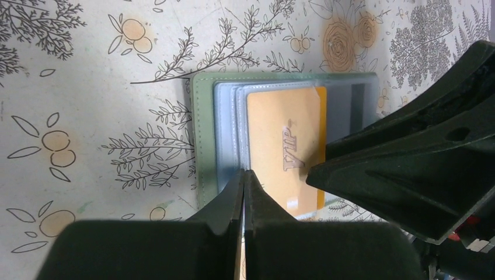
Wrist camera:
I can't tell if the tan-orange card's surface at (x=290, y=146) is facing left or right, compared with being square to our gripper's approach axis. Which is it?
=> Right.
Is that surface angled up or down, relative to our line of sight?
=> Down.
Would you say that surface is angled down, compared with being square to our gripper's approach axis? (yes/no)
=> No.
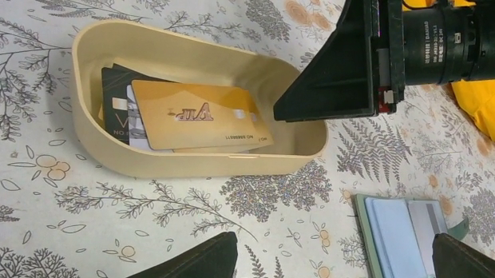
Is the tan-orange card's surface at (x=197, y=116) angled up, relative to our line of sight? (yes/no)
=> Yes.
